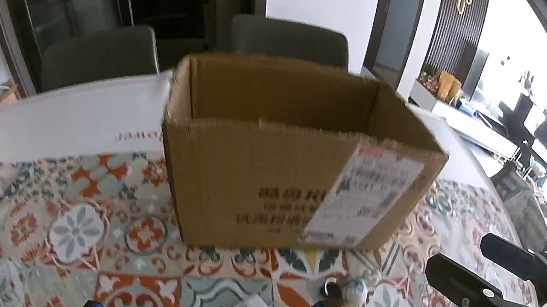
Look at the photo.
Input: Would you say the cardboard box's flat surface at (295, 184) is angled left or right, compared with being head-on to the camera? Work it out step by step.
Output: Normal (right, down, forward): x=0.12, y=0.63, z=-0.77
Result: right
